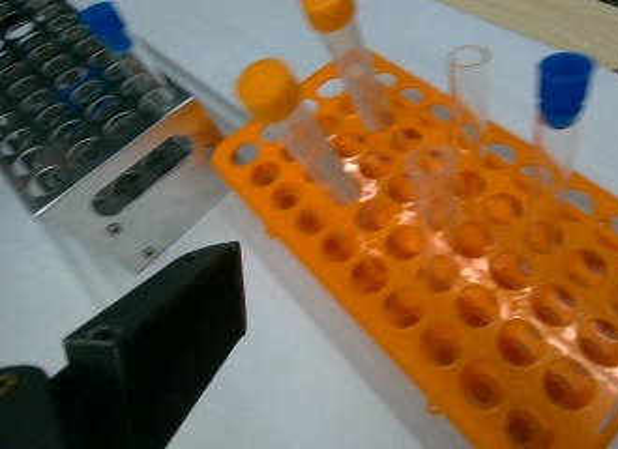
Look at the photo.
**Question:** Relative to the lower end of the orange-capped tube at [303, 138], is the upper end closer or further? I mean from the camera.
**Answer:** closer

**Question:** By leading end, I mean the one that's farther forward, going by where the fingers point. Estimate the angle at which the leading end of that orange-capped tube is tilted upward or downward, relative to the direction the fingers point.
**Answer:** down by 41 degrees

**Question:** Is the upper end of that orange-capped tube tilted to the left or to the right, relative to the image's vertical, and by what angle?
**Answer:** left by 36 degrees

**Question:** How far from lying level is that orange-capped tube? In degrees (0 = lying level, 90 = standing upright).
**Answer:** 83 degrees

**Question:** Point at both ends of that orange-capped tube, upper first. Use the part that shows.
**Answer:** [250, 65] and [350, 203]

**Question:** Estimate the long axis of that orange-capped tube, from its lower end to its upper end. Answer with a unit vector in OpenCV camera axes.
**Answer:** [-0.40, -0.39, -0.83]

